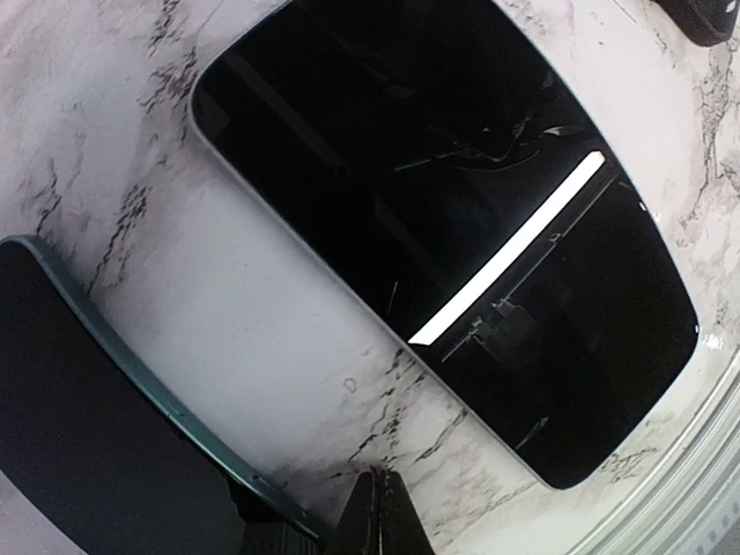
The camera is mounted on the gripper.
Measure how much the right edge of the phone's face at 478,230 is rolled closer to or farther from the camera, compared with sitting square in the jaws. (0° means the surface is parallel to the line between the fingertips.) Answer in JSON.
{"direction": "farther", "degrees": 6}
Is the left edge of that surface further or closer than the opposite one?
closer
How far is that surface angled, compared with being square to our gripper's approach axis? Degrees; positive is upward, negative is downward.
16
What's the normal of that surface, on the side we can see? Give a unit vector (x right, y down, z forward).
x=0.08, y=0.12, z=-0.99
